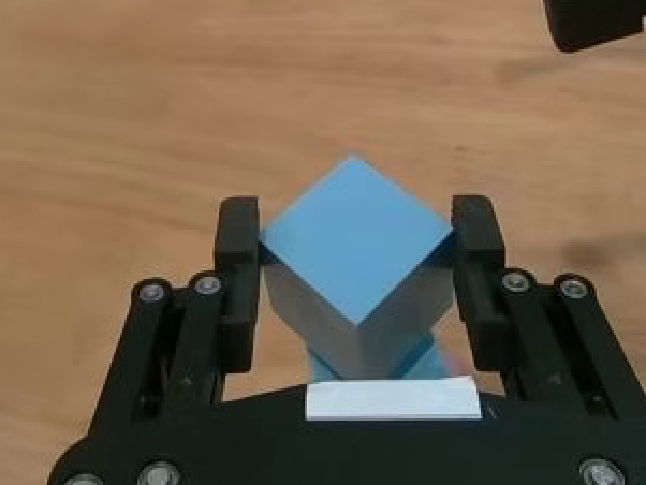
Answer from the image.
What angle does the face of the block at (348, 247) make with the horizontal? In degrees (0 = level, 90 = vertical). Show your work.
Normal (right, down, forward): (-0.07, -0.53, -0.85)
Up: (-0.18, -0.56, -0.81)
Result: 7 deg
